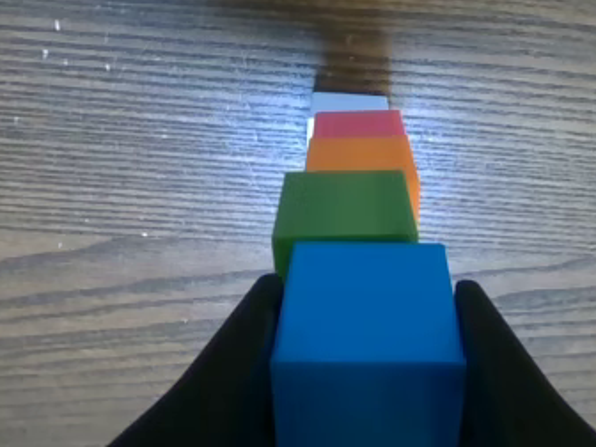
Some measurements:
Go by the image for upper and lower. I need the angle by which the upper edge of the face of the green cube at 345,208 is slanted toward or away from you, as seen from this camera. 53 deg away
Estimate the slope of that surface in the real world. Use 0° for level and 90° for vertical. 81 deg
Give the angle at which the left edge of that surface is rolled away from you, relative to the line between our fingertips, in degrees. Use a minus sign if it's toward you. 3
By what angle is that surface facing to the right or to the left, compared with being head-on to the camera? 5 deg left
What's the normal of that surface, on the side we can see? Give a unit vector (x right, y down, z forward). [-0.10, -0.78, -0.62]
